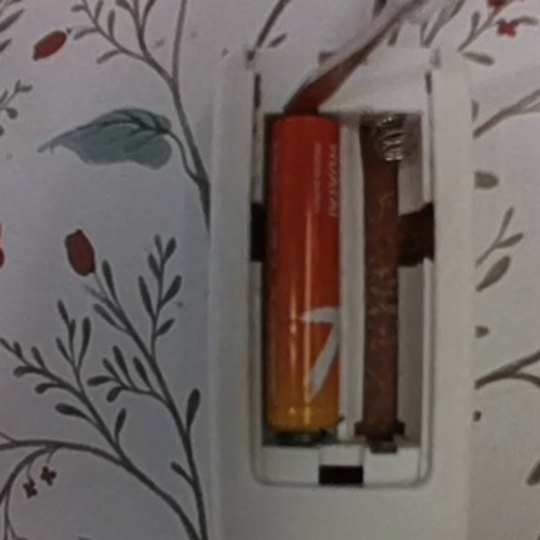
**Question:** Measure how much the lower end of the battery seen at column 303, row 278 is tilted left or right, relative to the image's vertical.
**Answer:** 1 deg left.

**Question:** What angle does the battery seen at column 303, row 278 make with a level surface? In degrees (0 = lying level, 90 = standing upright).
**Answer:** 1 deg.

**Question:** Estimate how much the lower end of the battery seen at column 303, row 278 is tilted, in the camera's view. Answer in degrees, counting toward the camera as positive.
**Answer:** 5

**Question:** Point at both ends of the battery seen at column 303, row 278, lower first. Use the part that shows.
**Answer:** column 300, row 442 and column 308, row 115

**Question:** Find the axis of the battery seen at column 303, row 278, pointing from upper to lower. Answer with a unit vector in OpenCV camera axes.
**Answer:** (-0.02, 0.99, -0.10)

